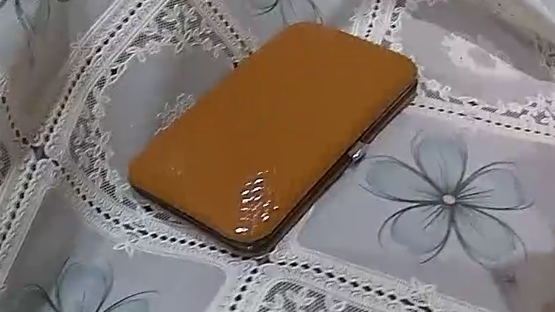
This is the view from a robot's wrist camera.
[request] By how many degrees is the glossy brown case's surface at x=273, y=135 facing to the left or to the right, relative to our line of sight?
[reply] Left by 6°.
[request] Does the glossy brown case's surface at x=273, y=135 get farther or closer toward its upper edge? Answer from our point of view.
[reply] Farther.
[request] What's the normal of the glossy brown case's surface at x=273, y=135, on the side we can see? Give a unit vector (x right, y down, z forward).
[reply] x=-0.07, y=-0.66, z=-0.75
